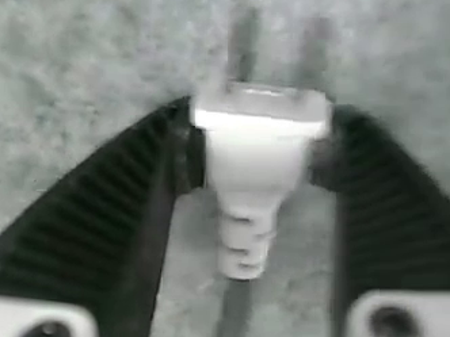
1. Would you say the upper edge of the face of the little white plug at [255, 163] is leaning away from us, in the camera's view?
No.
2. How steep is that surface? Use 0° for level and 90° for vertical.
9 deg.
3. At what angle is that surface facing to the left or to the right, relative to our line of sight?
2 deg to the left.
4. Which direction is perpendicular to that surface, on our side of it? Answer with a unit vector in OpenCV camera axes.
[-0.07, 0.64, -0.77]
